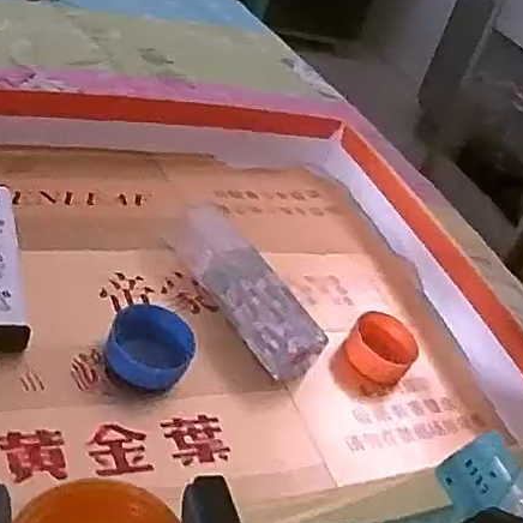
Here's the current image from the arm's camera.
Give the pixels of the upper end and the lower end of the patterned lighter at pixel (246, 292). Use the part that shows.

(183, 214) and (309, 370)

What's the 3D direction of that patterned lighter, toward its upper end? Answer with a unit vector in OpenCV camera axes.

[-0.58, -0.67, 0.46]

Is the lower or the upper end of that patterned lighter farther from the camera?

Upper.

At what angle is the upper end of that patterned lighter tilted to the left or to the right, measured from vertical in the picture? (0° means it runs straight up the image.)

Left by 39 degrees.

